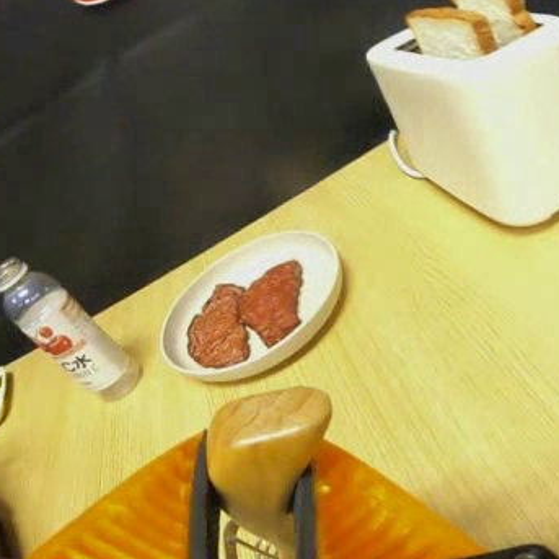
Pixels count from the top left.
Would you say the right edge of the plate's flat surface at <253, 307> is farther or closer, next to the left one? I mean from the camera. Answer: Closer
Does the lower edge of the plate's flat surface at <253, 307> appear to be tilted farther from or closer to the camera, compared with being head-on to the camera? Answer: Closer to the camera
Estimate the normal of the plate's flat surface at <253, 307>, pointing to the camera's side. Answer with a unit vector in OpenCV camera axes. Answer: x=-0.49, y=-0.66, z=-0.56
